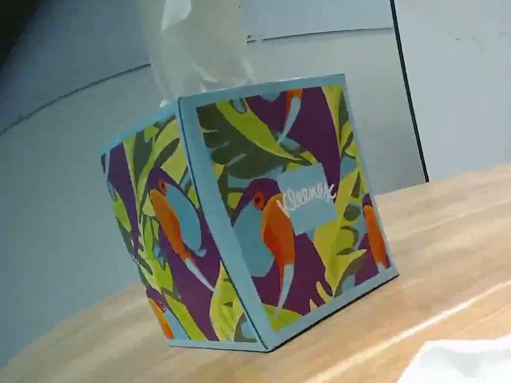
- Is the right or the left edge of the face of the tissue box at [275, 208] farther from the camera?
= Right
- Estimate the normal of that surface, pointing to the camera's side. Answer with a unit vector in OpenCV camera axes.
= x=0.56, y=-0.14, z=-0.82
